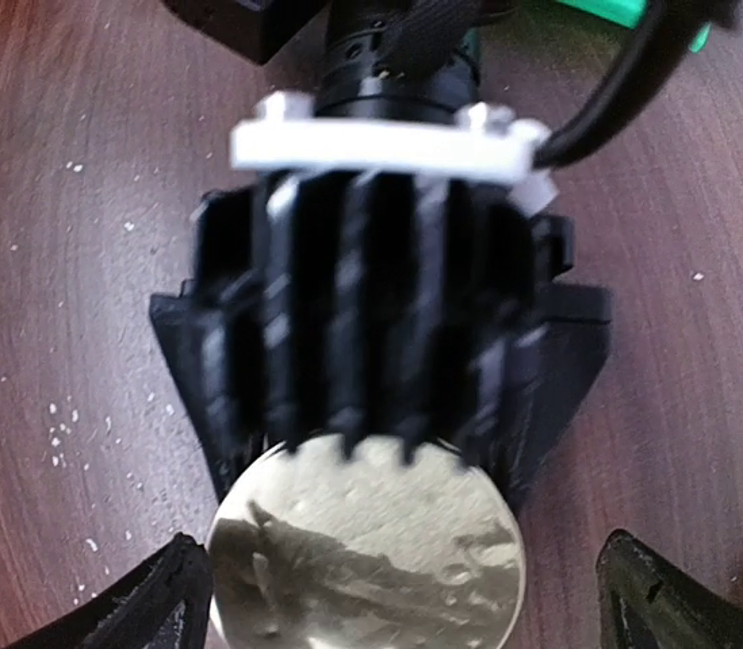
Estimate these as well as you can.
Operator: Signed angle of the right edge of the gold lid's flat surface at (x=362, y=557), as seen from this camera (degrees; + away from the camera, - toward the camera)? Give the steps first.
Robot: Normal (right, down, forward): [0.03, -0.22, -0.97]
Result: 0
